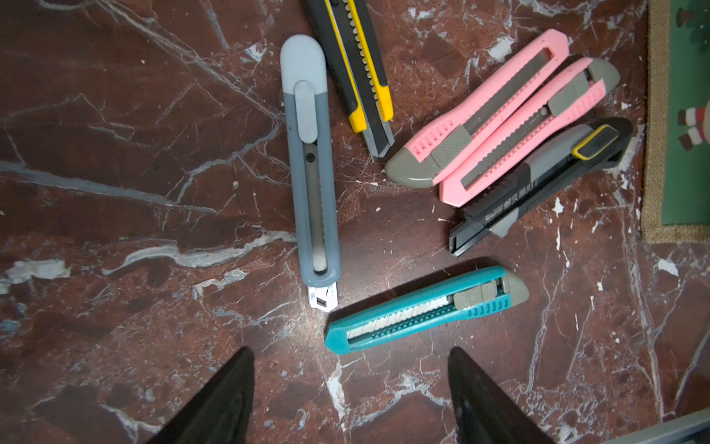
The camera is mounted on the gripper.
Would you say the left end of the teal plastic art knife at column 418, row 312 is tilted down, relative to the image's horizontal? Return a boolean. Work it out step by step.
Ends: left column 324, row 343; right column 522, row 279
Result: True
